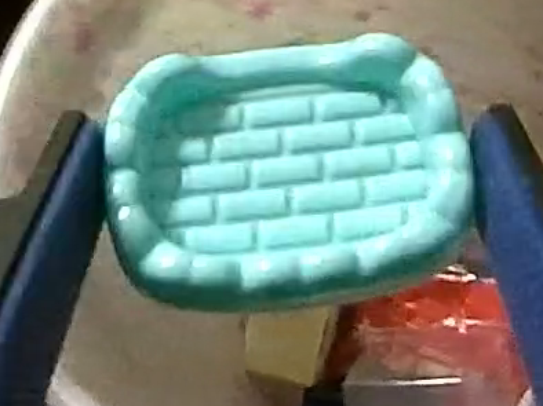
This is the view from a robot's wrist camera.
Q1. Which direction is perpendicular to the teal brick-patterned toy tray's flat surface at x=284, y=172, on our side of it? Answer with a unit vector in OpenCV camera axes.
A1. [0.00, -0.42, -0.91]

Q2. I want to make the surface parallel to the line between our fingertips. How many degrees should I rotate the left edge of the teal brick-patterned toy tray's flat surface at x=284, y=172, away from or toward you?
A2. Turn it 1 degree away from me

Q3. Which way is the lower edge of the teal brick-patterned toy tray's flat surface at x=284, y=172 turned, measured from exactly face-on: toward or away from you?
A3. Toward me

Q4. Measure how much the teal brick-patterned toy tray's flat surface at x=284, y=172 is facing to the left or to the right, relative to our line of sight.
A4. 1 degree to the right

